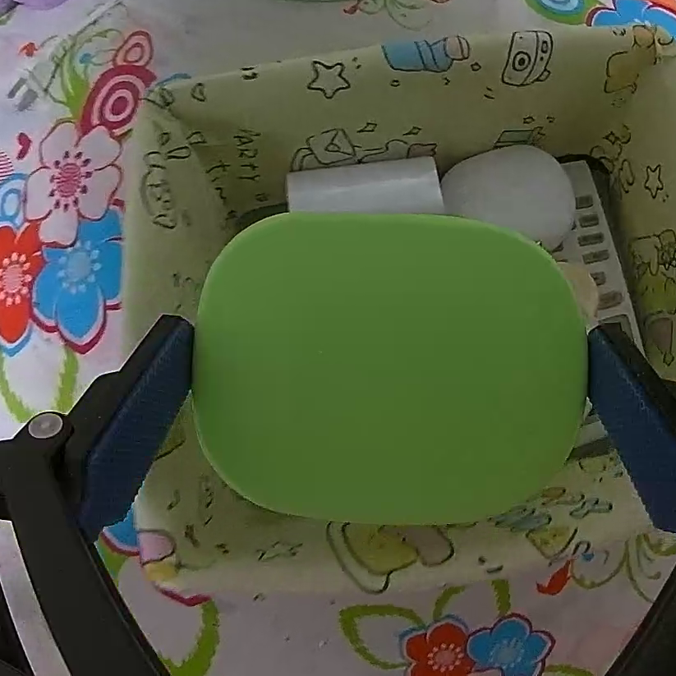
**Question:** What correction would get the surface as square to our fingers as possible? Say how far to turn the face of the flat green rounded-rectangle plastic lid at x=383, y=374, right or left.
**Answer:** turn it 2 degrees right

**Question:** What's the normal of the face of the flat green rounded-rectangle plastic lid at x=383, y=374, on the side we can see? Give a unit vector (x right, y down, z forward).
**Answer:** [-0.10, 0.01, -0.99]

